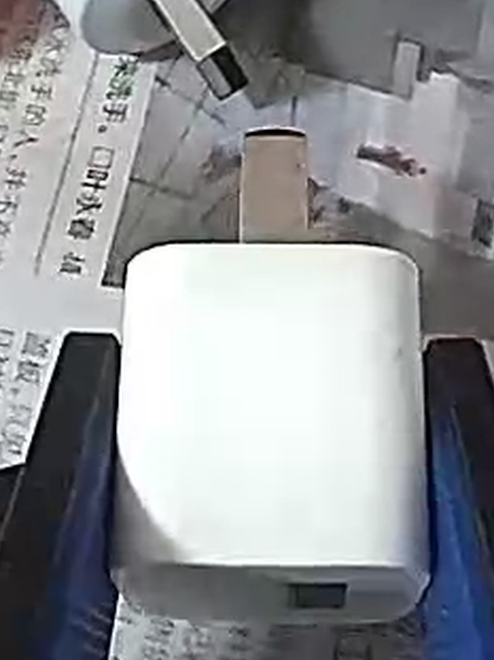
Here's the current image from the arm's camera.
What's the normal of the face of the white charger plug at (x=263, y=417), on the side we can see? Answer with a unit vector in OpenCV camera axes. (-0.10, -0.34, -0.94)
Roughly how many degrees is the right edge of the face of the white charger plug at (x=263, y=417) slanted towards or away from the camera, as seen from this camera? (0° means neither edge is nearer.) 5° towards
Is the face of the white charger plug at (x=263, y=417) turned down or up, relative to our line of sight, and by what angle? 16° up
